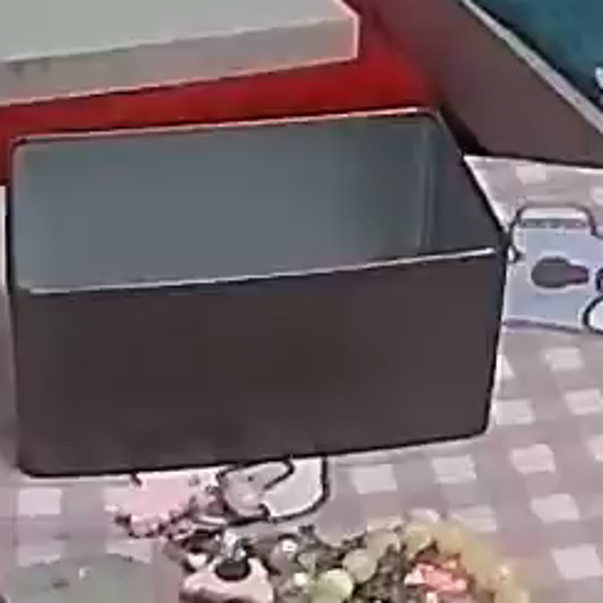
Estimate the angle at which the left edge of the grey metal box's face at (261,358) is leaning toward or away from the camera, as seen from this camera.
11° toward.
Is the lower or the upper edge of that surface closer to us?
Upper.
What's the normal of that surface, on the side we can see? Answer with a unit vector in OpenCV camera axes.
[0.17, 0.54, -0.82]
